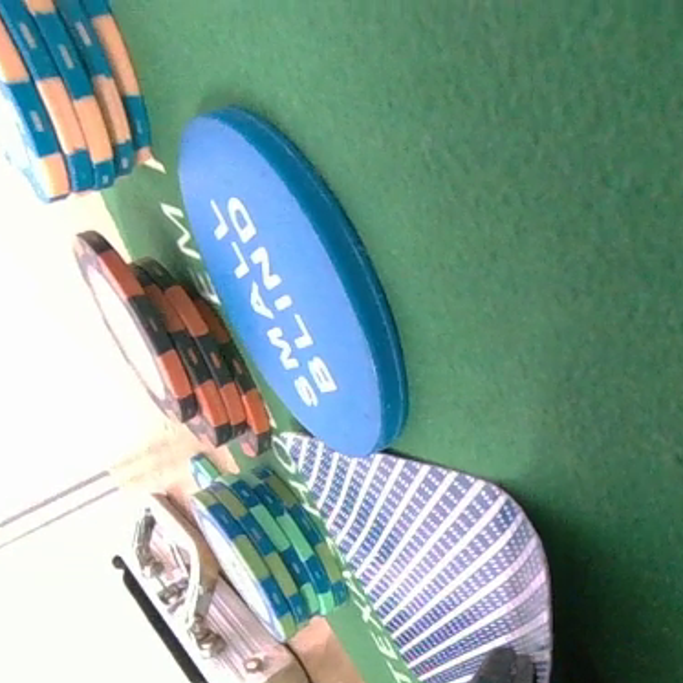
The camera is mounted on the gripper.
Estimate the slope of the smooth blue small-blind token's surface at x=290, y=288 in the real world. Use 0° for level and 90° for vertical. 1°
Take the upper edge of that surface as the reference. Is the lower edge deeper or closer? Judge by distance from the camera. deeper
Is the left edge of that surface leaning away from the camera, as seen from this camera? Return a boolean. true
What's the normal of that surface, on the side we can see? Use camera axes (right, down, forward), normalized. (-0.83, 0.40, -0.39)
